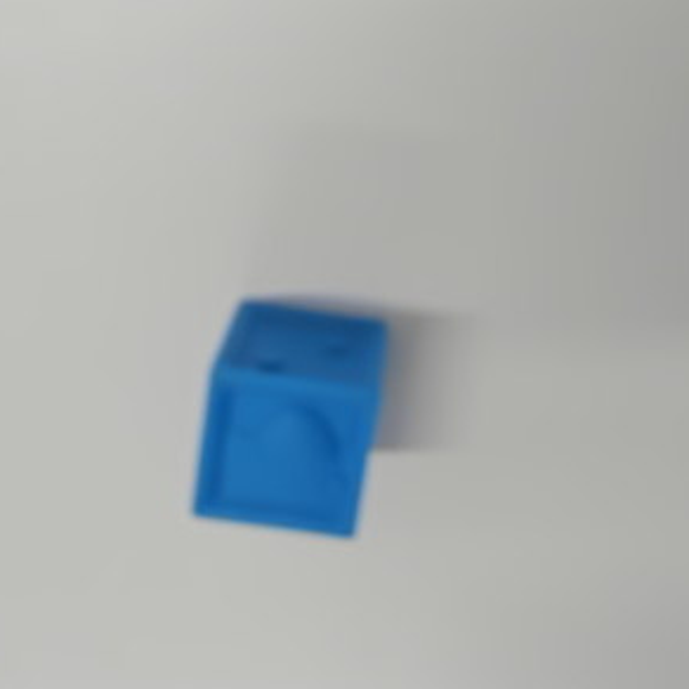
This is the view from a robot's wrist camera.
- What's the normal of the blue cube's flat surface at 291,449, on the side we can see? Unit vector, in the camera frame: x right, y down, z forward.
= x=-0.11, y=0.42, z=-0.90
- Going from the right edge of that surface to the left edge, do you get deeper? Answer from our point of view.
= yes
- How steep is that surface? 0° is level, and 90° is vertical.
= 2 degrees
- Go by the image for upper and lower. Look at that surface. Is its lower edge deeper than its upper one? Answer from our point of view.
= yes
